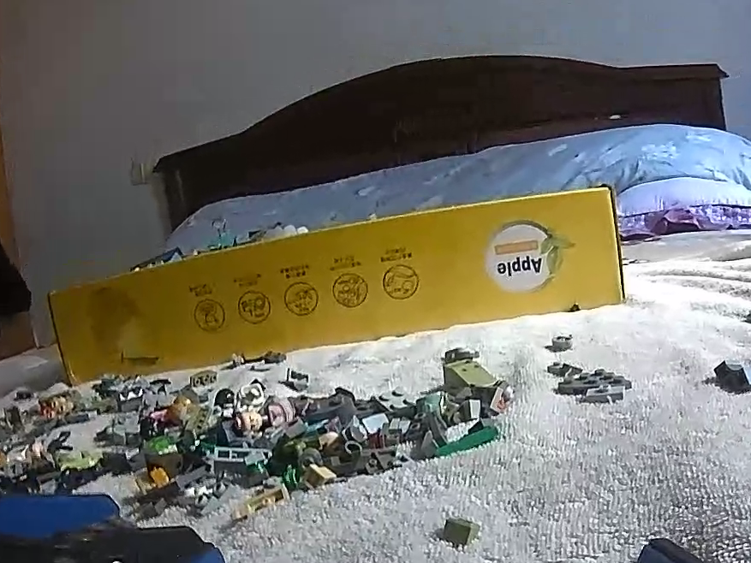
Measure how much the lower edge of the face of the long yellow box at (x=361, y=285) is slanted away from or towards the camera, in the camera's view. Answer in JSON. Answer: {"direction": "away", "degrees": 8}
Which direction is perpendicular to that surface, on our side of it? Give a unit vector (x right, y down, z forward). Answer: [-0.11, 0.14, -0.98]
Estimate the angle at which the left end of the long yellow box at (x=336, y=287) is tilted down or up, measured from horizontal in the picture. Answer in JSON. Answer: {"direction": "down", "degrees": 10}
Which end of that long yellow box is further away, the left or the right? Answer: the left end
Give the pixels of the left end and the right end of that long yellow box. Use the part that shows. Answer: (x=56, y=342) and (x=619, y=248)
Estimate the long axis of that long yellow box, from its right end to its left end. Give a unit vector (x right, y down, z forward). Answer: [-0.98, 0.15, 0.13]
